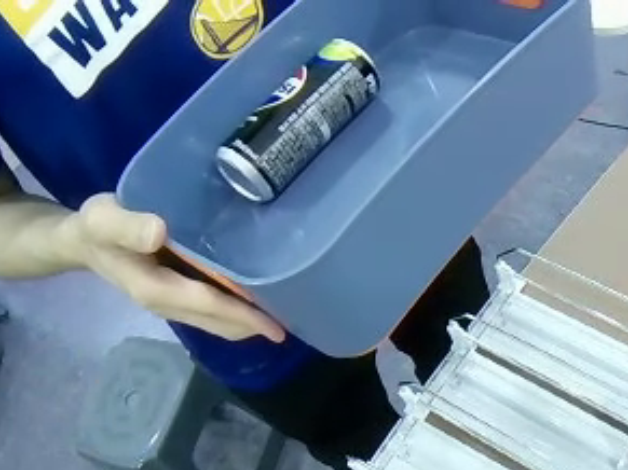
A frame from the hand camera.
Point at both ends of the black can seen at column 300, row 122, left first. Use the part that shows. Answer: column 234, row 189 and column 369, row 58
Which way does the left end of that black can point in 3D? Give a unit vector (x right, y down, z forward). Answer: x=-0.64, y=0.72, z=-0.26
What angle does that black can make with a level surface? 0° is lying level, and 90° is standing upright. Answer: 1°.
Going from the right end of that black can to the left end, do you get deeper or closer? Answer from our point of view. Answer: Closer.
